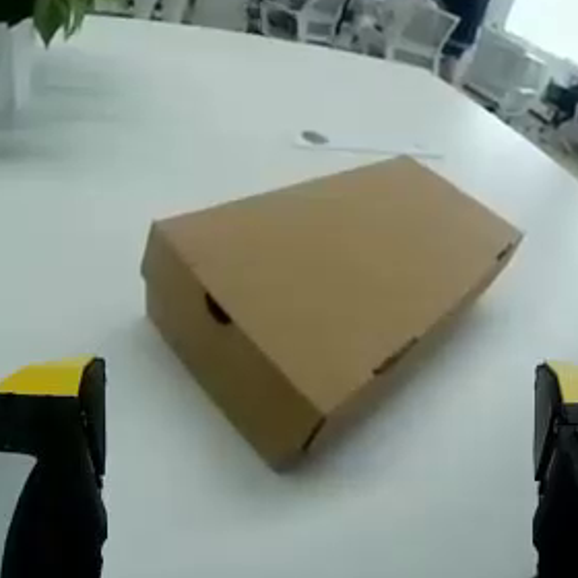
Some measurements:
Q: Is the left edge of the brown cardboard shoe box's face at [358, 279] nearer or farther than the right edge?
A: Nearer.
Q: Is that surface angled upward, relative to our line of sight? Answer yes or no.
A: Yes.
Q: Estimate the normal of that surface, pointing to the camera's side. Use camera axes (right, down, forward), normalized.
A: [0.24, -0.67, -0.70]
